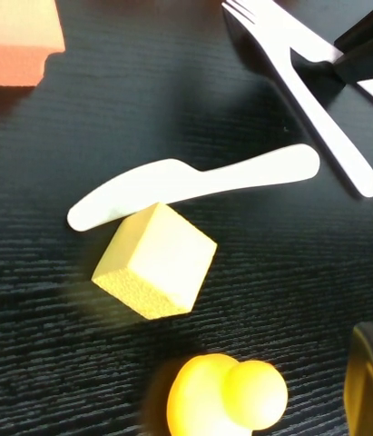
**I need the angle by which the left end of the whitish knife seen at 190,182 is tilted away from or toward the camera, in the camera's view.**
toward the camera by 42 deg

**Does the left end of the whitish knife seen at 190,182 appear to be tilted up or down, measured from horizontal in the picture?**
down

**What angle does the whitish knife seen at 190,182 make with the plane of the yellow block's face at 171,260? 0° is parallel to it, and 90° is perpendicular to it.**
0 deg

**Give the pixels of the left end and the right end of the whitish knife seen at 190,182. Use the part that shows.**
64,204 and 319,160

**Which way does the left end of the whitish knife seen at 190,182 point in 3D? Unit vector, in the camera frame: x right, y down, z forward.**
[-0.77, 0.17, -0.62]

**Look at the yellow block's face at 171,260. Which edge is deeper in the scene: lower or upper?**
the upper edge

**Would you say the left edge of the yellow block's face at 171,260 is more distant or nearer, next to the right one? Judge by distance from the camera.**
nearer

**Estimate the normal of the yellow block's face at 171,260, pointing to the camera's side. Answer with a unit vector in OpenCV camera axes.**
[0.56, -0.27, -0.78]

